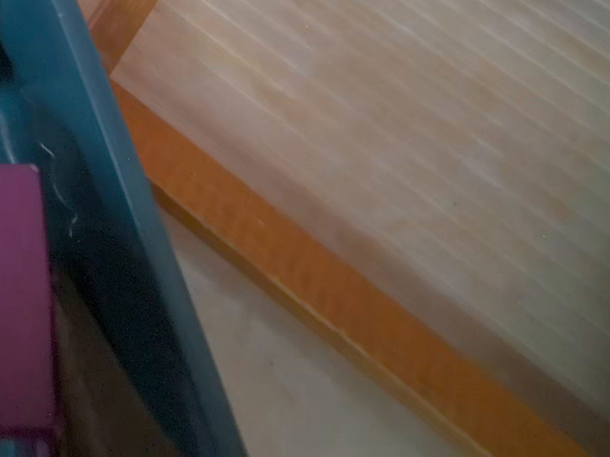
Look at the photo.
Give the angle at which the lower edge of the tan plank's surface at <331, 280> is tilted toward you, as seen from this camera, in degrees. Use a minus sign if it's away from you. 7
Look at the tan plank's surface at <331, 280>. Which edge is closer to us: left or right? left
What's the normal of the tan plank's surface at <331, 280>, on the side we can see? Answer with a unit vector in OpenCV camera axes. [0.68, -0.15, -0.72]
